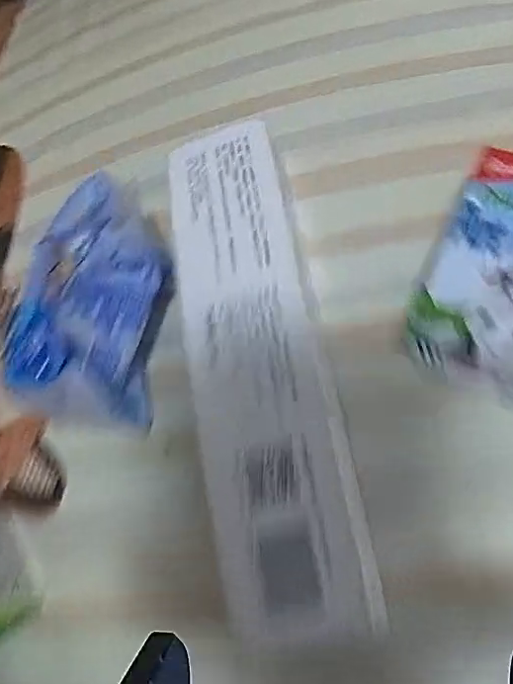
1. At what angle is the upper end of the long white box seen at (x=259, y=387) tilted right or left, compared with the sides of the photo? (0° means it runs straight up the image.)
10° left
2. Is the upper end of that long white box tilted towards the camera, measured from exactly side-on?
No
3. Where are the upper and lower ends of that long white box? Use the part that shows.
(x=217, y=126) and (x=311, y=649)
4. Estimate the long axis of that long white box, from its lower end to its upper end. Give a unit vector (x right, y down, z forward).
x=-0.16, y=-0.88, z=0.45
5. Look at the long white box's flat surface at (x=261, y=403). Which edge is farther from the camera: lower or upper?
The upper edge
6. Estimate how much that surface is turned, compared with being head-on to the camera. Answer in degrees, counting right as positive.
-16
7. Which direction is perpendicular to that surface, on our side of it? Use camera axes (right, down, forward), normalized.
x=-0.27, y=-0.40, z=-0.88
